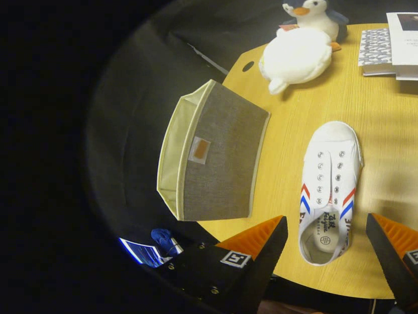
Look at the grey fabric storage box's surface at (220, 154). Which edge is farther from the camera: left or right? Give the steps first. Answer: Normal (right, down, forward): [0.53, 0.06, -0.85]
Result: The right edge.
